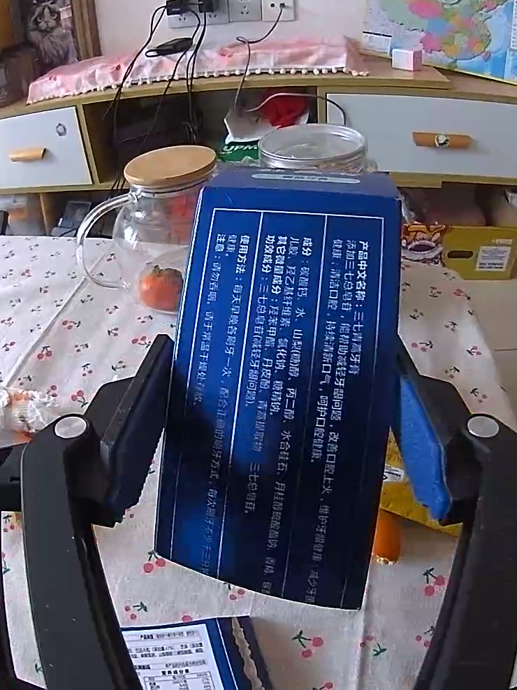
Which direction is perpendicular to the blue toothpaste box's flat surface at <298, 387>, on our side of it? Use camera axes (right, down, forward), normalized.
x=-0.18, y=-0.07, z=-0.98

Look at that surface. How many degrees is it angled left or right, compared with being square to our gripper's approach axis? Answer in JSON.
{"direction": "left", "degrees": 9}

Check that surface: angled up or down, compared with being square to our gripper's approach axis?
up

